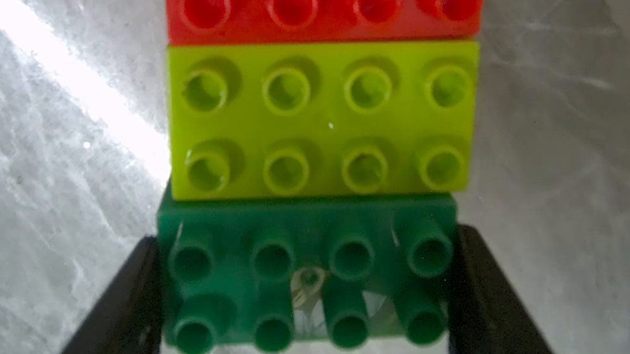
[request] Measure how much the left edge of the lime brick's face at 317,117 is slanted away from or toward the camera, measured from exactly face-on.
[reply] Toward by 9°.
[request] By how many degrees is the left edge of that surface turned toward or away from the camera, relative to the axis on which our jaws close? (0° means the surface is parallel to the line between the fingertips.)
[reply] Toward by 3°.
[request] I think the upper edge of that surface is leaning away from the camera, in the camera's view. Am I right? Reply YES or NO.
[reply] NO
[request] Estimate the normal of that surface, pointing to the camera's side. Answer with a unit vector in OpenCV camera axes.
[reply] (0.13, 0.48, -0.87)
